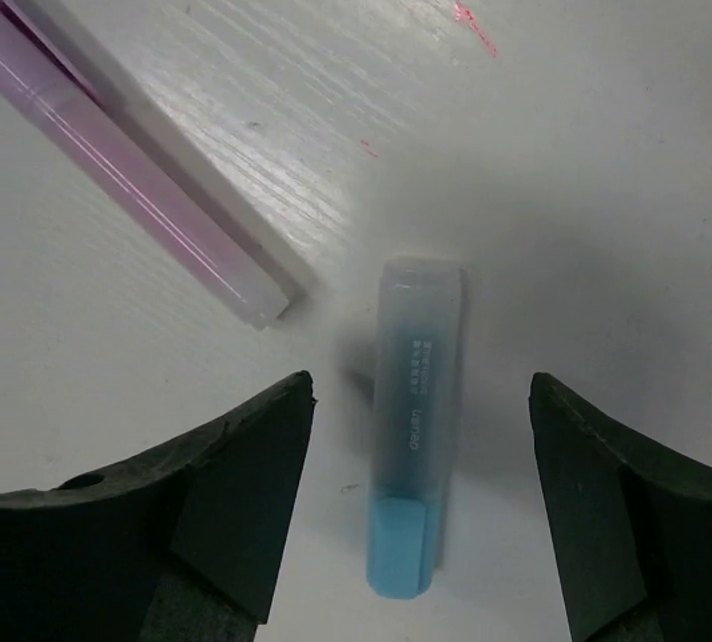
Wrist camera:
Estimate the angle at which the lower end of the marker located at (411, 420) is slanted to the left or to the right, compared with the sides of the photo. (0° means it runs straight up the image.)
To the left by 4°.
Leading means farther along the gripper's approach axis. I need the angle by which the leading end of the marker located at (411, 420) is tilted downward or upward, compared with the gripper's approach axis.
Upward by 53°.
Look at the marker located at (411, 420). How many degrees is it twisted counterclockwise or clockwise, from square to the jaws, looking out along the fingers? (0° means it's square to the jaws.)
Clockwise by 5°.
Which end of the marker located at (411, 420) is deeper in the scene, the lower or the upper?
The lower end.
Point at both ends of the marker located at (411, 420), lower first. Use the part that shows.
(400, 598) and (421, 259)
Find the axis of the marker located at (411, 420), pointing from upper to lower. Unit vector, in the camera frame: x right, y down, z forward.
(-0.03, 0.97, 0.24)
